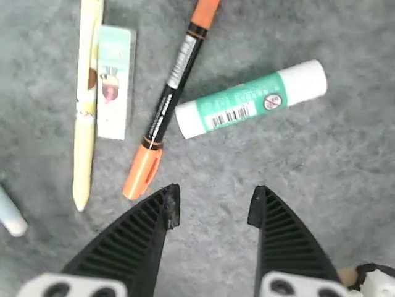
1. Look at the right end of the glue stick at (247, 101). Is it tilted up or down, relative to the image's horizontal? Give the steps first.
Ends: right (325, 75); left (178, 124)
Result: Up.
